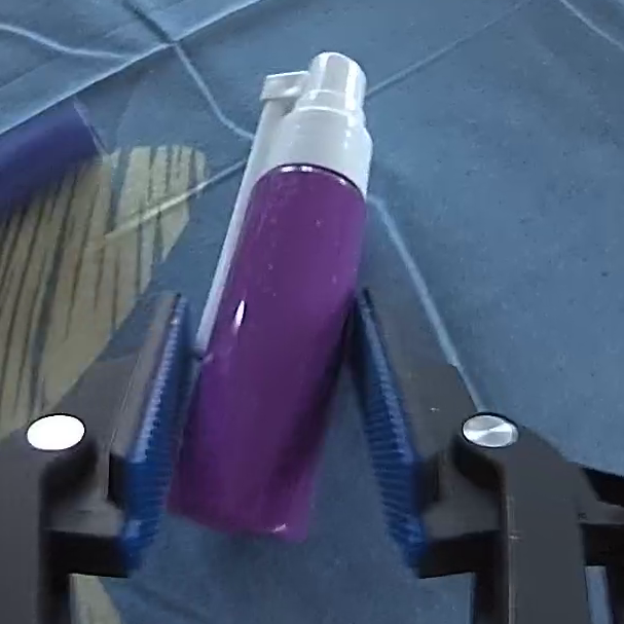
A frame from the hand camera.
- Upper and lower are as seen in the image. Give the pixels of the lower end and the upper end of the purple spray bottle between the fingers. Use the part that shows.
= (228, 534) and (325, 50)
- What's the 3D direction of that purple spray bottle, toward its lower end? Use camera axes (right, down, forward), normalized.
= x=-0.16, y=0.92, z=-0.36
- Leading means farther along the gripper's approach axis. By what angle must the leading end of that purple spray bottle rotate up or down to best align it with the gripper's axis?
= turn it down by 41 deg
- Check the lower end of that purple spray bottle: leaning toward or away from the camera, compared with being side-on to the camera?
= toward
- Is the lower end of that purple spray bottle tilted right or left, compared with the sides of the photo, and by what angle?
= left by 11 deg
